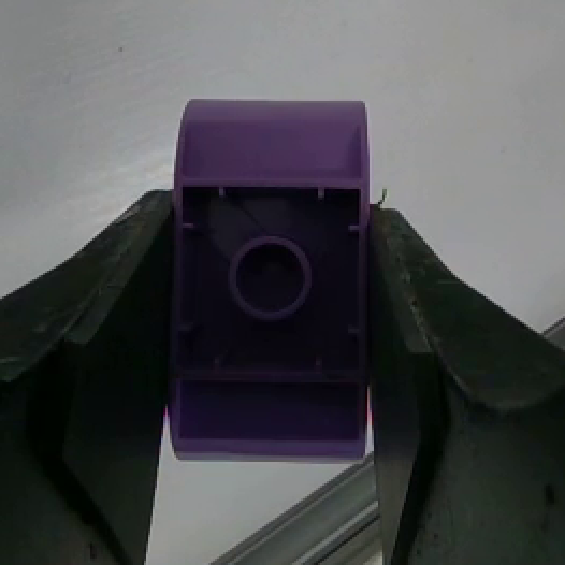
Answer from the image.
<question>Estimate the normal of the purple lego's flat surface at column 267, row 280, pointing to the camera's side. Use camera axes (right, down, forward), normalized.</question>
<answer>x=-0.05, y=0.00, z=-1.00</answer>
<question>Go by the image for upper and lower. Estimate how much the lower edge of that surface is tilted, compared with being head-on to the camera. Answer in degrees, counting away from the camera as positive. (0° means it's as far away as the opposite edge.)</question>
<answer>0</answer>
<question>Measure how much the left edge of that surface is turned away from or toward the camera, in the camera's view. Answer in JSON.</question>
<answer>{"direction": "away", "degrees": 4}</answer>
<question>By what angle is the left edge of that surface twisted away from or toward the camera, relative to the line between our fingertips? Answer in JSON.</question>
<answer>{"direction": "away", "degrees": 1}</answer>
